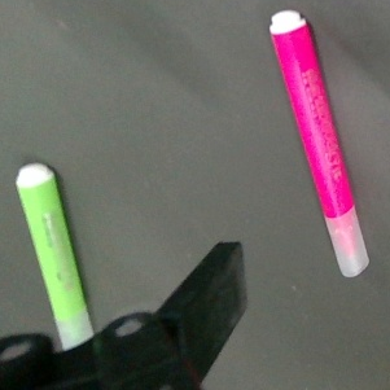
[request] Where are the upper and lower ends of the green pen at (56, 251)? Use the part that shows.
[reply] (36, 162) and (77, 344)
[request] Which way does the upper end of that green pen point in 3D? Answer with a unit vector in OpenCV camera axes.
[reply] x=-0.11, y=-0.84, z=-0.54
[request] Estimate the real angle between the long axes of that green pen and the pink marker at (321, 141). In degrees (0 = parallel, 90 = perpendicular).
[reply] 14°
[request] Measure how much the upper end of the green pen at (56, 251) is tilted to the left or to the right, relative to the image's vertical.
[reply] left by 13°
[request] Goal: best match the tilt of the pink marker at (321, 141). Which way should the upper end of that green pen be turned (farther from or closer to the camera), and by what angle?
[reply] turn it farther from the camera by 10°
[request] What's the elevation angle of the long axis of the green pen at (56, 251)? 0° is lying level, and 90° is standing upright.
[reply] 1°
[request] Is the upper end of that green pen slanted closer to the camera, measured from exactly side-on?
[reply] yes
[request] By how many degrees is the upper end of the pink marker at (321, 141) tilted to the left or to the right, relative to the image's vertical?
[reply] left by 15°
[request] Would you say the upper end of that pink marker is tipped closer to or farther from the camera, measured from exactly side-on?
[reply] closer
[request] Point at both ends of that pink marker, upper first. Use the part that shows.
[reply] (286, 10) and (357, 275)
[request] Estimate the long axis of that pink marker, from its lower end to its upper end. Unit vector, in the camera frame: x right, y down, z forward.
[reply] x=-0.33, y=-0.84, z=-0.43
